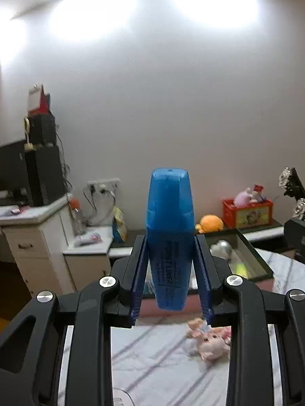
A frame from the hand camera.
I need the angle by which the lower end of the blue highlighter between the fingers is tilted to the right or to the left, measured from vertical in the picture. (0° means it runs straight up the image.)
1° left

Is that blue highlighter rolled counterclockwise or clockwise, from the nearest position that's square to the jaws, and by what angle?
0°

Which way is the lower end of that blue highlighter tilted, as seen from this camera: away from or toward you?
Away

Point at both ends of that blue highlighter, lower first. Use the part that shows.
x=170, y=310 and x=171, y=168

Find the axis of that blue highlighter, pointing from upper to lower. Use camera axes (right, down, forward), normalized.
x=0.02, y=0.95, z=0.32

